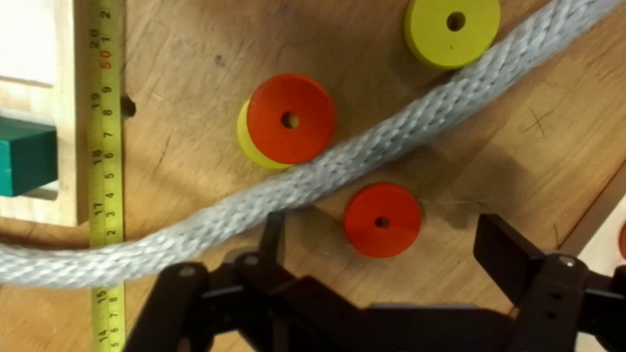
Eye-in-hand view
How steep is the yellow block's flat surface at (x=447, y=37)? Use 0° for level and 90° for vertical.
1 degree
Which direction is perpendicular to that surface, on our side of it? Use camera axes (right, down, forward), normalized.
[-0.02, 0.25, -0.97]
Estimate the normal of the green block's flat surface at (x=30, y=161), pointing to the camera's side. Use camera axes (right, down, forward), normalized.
[0.98, 0.19, -0.04]
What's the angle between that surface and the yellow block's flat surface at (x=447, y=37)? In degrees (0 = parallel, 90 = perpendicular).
86 degrees
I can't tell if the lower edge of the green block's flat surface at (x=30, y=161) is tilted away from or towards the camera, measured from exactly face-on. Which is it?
away
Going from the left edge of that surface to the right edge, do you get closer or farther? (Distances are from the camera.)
farther
